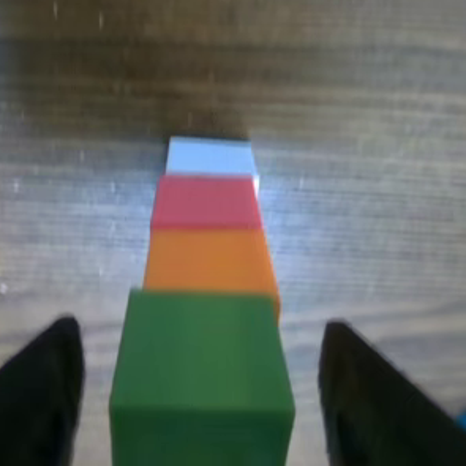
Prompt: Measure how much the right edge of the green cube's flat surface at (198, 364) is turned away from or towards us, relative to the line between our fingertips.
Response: 0°

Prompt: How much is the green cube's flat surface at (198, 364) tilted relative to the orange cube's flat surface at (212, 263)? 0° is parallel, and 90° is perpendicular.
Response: 1°

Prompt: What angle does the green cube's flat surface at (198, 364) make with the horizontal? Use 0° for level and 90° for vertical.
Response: 88°

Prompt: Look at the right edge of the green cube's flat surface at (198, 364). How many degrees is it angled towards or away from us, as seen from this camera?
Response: away by 2°

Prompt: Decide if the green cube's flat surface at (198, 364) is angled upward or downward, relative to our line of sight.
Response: up

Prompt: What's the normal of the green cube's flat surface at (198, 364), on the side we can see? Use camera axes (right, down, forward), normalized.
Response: [0.06, -0.86, -0.51]

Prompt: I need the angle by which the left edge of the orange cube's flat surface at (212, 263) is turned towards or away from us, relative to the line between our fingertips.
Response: towards by 1°

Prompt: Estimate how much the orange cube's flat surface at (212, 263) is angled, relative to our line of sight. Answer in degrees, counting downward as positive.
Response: -57

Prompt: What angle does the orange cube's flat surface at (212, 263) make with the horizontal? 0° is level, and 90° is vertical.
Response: 89°

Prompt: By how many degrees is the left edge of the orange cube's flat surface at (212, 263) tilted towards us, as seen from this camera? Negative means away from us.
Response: 5

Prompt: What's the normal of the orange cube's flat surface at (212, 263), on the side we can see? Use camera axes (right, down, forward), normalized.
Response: [0.07, -0.86, -0.50]

